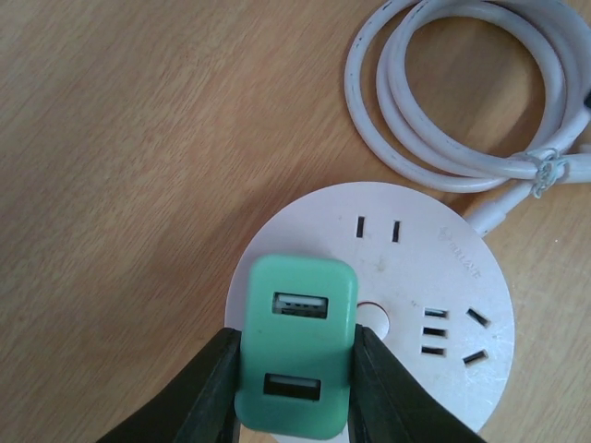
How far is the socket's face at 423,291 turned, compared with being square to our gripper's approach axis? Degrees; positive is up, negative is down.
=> 33
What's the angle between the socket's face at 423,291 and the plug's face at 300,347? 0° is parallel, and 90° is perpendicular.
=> 2 degrees
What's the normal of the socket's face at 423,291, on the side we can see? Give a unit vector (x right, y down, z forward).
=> x=-0.02, y=-0.12, z=-0.99
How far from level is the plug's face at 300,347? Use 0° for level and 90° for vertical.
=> 2 degrees
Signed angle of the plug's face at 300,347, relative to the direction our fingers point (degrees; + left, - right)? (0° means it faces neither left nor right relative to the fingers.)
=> 2
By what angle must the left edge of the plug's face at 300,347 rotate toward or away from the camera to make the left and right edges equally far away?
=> turn it toward the camera by 1 degree
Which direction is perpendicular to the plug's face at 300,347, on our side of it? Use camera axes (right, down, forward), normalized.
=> x=-0.03, y=-0.15, z=-0.99
